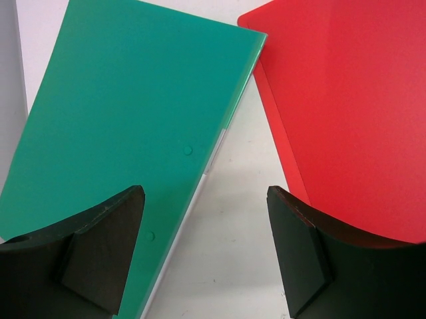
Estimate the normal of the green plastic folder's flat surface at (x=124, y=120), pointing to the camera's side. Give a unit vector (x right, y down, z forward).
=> x=-0.32, y=-0.06, z=-0.95
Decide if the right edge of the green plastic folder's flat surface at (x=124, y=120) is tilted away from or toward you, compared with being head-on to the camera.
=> Toward
